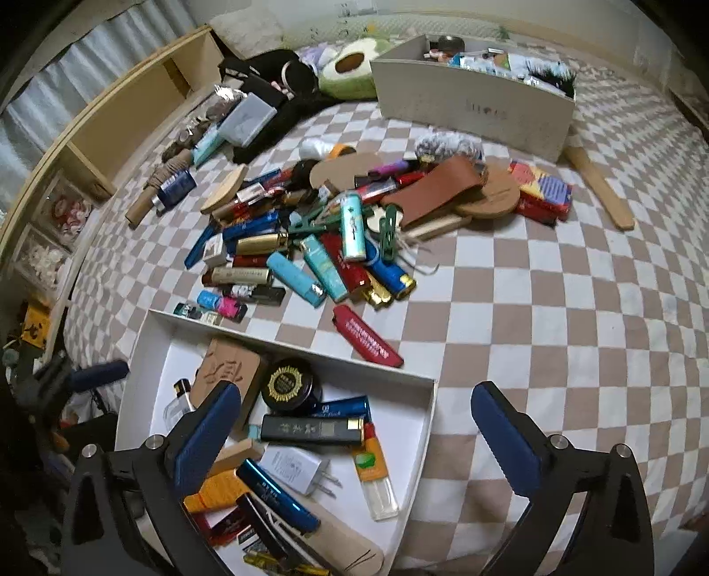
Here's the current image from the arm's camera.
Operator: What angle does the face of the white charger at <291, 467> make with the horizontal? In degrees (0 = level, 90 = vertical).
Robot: 2 deg.
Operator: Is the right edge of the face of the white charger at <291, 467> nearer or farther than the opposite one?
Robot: Nearer.
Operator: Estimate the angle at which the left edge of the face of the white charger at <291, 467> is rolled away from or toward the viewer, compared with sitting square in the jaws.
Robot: Away by 13 deg.
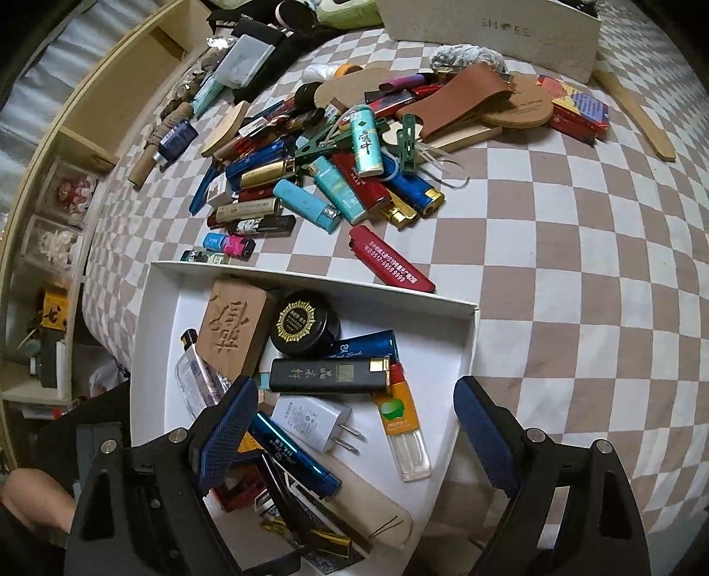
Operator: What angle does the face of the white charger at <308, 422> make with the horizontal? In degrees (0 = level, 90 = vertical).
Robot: 2 deg.
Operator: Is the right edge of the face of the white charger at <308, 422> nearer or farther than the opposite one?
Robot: Nearer.
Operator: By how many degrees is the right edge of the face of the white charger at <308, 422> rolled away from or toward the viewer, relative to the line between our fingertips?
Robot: Toward by 20 deg.
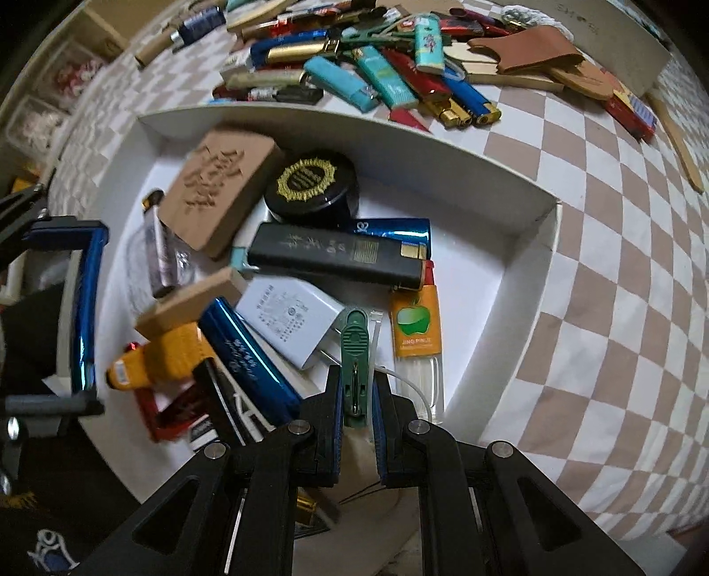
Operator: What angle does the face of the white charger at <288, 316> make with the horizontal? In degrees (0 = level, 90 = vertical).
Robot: 3 deg.
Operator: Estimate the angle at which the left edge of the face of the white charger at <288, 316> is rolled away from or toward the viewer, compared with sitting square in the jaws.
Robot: Away by 10 deg.
